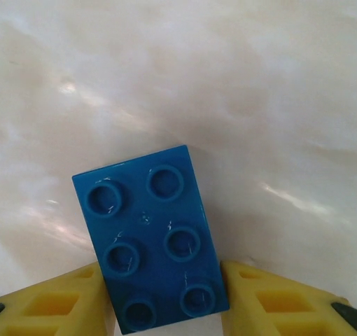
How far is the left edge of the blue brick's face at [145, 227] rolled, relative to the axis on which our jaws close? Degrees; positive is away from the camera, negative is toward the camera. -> 1
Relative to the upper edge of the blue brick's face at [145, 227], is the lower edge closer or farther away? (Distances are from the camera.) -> Farther away
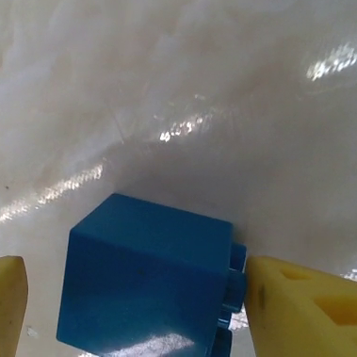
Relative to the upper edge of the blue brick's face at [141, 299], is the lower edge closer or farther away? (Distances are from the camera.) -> Farther away
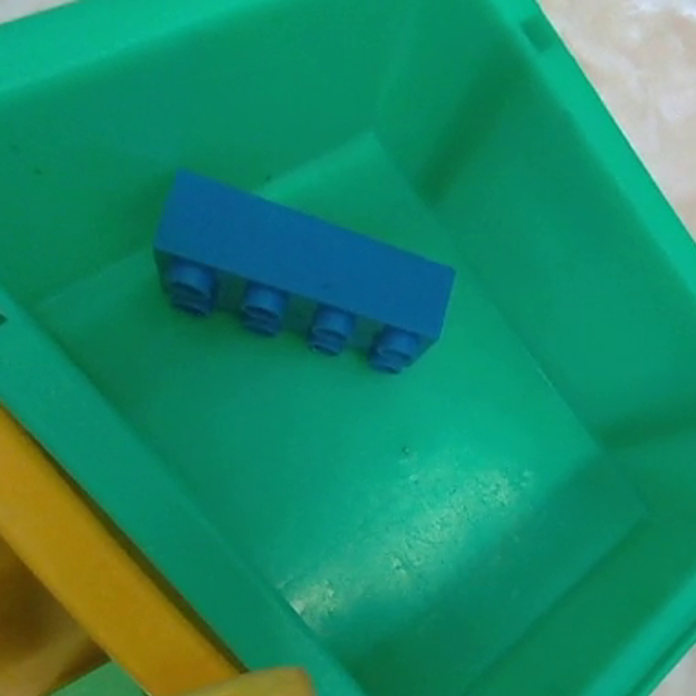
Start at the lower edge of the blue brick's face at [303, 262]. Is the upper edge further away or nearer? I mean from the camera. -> Further away
